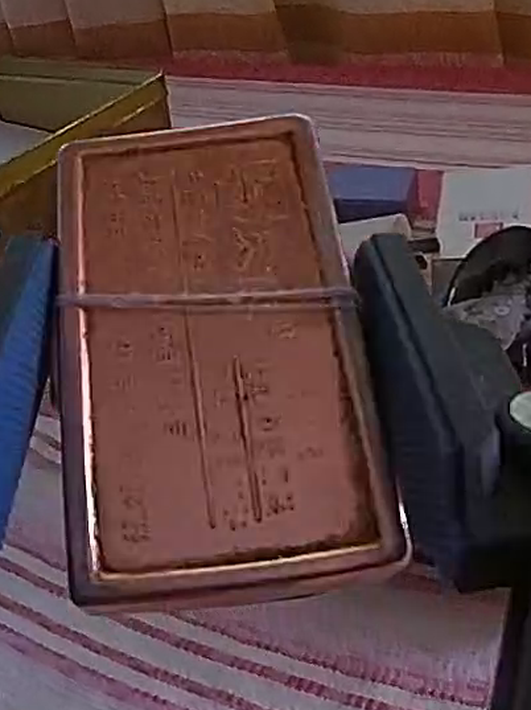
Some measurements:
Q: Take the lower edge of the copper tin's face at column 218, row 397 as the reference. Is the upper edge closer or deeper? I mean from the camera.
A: deeper
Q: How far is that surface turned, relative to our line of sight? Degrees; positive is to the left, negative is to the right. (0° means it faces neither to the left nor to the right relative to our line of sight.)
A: 4
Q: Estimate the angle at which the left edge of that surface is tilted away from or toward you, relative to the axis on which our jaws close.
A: 5 degrees away from me
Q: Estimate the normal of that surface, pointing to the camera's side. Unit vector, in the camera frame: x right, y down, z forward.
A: [-0.02, -0.43, -0.90]
